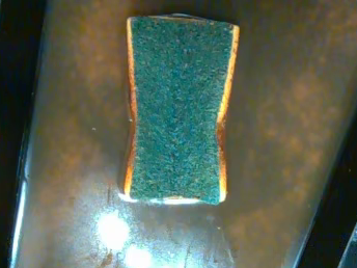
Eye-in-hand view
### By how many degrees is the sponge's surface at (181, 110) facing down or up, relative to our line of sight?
3° down

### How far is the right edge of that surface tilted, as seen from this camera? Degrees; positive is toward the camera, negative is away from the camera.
-1

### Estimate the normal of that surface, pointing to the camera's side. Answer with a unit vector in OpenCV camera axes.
x=0.00, y=0.12, z=-0.99

